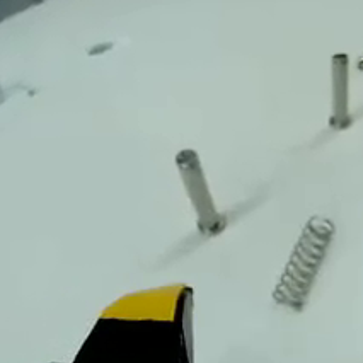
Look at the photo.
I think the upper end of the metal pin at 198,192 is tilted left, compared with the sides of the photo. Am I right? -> Yes.
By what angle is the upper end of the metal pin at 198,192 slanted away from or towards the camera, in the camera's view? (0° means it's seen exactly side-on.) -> Towards by 47°.
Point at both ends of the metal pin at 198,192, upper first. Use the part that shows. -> 183,150 and 215,234
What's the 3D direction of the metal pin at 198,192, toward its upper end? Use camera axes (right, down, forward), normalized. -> (-0.27, -0.68, -0.69)
